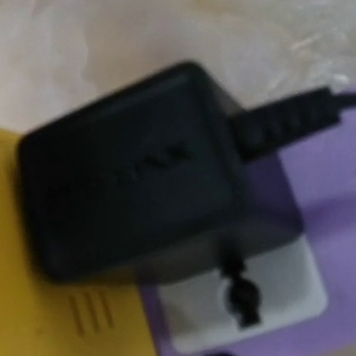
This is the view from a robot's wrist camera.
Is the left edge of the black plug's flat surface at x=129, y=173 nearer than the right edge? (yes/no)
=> No
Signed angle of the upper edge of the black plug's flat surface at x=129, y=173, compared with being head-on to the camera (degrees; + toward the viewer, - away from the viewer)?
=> -12
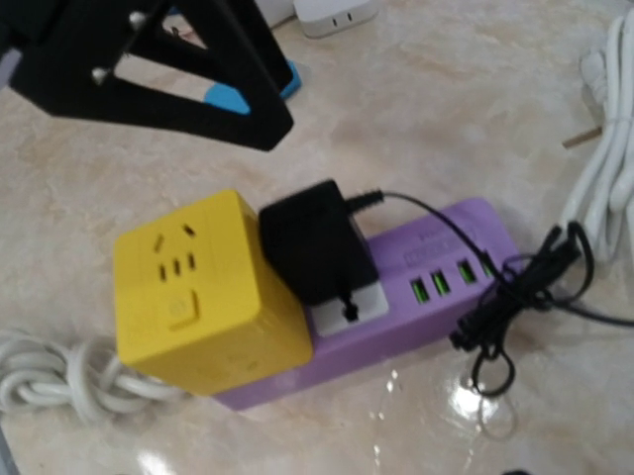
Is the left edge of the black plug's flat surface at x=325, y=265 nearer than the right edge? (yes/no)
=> Yes
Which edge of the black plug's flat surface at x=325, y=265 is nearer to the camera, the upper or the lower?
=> The upper edge
